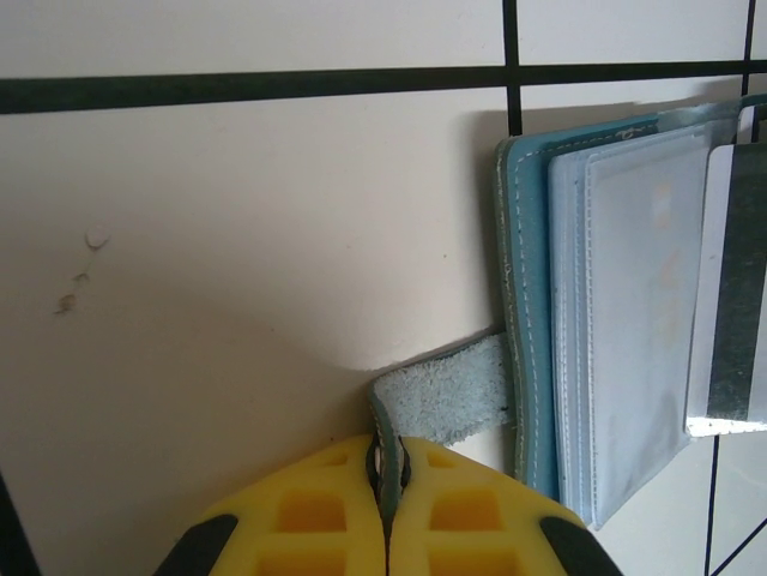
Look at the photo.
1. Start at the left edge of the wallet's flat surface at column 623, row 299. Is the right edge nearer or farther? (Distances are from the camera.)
Farther
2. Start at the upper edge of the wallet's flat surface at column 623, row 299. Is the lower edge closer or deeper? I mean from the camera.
Deeper
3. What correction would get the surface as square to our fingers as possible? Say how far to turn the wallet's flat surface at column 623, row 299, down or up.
Turn it down by 15 degrees
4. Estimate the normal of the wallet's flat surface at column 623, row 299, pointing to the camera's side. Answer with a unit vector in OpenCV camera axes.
(0.54, 0.16, -0.83)
